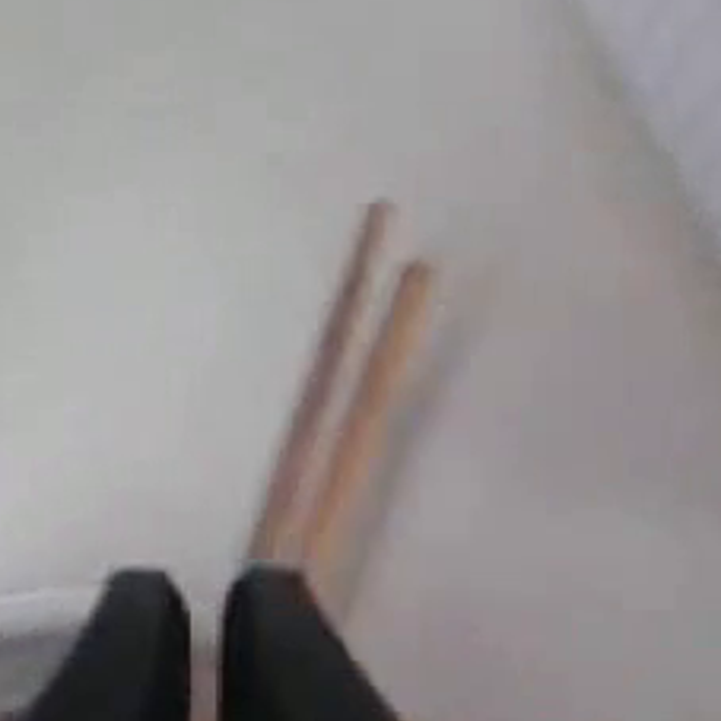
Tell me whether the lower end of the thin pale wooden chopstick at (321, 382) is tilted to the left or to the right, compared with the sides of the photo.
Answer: left
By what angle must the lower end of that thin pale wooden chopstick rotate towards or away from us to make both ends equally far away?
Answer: turn it away from us by 8 degrees
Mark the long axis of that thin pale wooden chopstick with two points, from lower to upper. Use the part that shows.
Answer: (261, 563) and (382, 201)
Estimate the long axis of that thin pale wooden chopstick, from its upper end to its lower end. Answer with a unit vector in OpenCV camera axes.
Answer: [-0.31, 0.94, -0.15]
